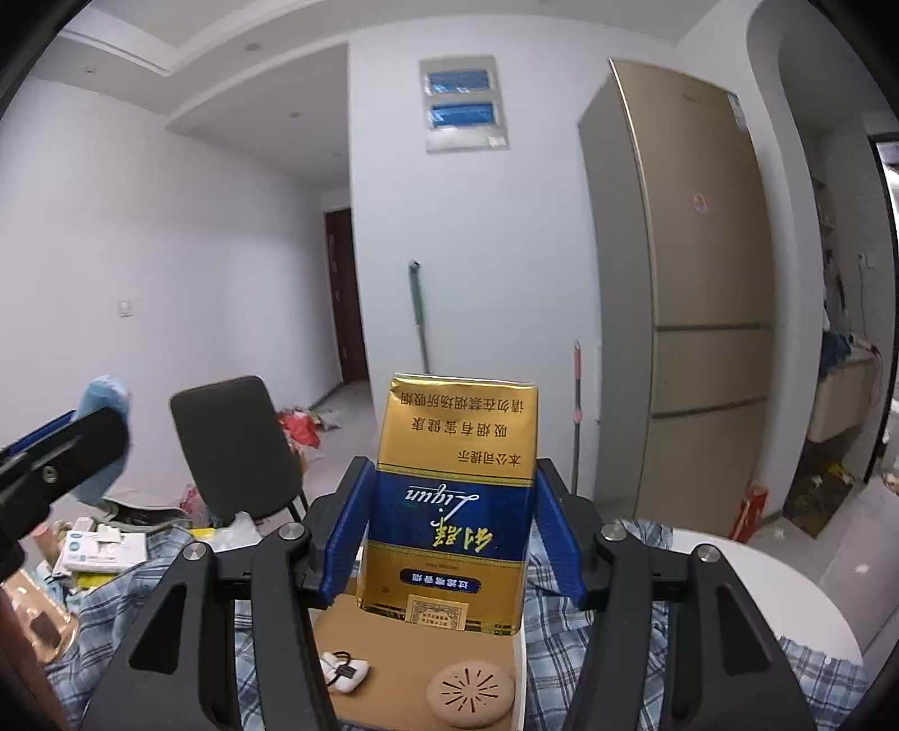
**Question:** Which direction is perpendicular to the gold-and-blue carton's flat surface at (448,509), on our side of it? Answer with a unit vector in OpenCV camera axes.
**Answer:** x=-0.13, y=-0.38, z=-0.92

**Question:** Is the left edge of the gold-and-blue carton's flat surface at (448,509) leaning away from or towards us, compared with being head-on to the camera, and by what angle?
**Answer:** away by 8°

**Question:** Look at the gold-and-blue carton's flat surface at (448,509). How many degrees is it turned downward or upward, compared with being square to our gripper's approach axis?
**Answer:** up by 36°

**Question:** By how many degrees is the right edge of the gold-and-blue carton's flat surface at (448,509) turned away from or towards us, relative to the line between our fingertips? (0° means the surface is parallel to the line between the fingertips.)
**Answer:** towards by 8°

